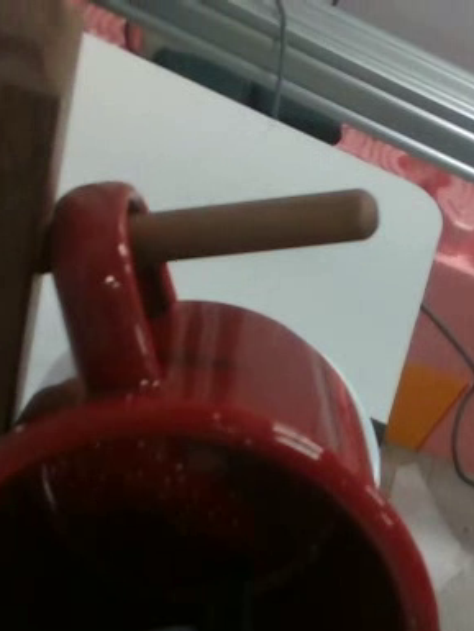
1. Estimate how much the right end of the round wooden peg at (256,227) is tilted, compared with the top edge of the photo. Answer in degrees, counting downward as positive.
-7
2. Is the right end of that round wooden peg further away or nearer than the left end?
nearer
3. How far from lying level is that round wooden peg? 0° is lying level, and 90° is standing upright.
28°
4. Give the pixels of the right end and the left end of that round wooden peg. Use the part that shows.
(379,211) and (131,242)
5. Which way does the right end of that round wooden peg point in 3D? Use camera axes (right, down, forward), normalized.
[0.97, -0.11, -0.21]
